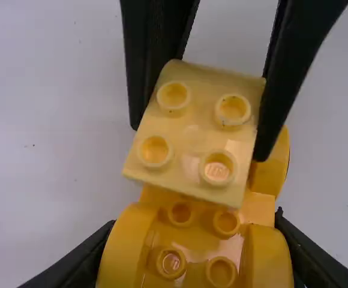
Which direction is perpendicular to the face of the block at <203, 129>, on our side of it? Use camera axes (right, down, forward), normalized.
x=-0.09, y=-0.35, z=-0.93
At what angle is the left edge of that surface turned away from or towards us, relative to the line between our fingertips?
0 degrees
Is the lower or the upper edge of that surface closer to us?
the lower edge
